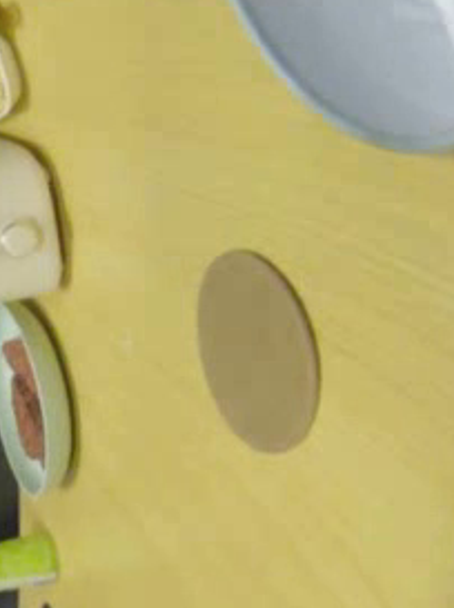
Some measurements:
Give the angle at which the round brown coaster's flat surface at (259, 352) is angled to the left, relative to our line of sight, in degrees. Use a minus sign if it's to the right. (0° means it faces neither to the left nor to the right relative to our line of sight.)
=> 60
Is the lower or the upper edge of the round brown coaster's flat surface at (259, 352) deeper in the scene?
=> the lower edge
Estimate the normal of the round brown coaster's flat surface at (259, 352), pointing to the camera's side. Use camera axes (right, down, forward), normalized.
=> [-0.88, 0.12, -0.47]
